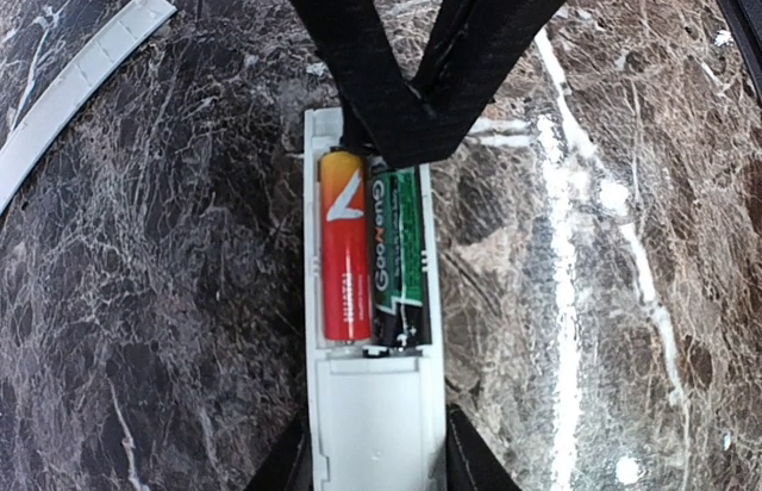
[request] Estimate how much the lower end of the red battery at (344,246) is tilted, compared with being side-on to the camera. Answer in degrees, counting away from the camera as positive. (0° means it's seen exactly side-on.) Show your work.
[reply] Ends: lower (350,341); upper (339,151)
Axis, upper to lower (right, down, forward): [0.07, 0.99, -0.15]
Result: -9
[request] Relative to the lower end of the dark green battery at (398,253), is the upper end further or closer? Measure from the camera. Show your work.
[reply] Ends: upper (396,160); lower (398,347)
Axis, lower to upper (right, down, forward): [0.00, -0.99, 0.17]
Result: Further.
